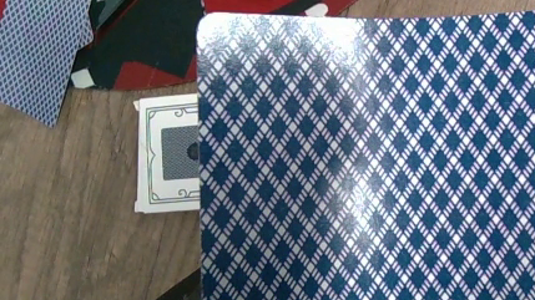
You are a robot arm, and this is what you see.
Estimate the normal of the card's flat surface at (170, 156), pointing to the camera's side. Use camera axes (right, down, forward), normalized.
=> x=-0.37, y=0.00, z=-0.93
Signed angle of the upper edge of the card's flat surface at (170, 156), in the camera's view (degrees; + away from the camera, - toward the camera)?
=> 0
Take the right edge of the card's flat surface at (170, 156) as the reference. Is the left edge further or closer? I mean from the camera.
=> further
